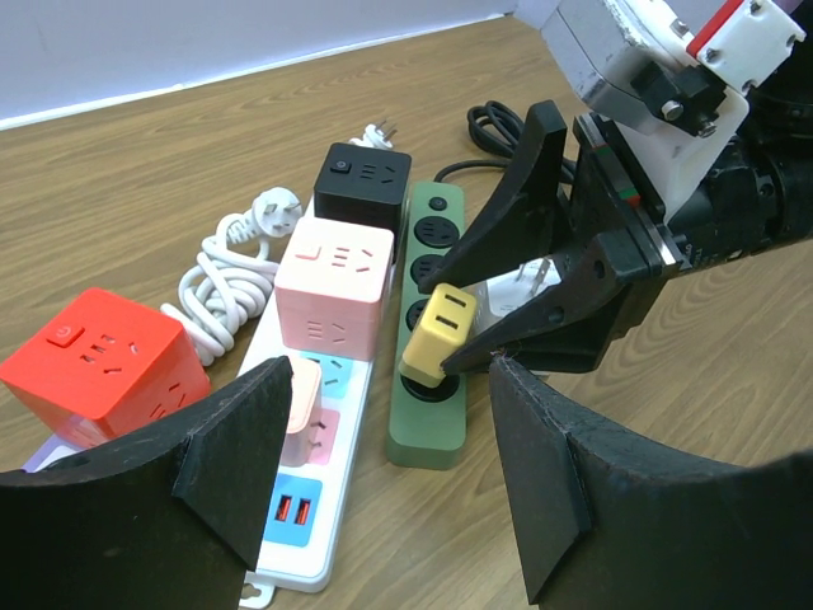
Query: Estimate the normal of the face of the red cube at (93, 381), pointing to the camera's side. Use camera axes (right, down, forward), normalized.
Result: x=0.11, y=-0.63, z=-0.77
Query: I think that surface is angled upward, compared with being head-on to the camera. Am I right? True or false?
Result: True.
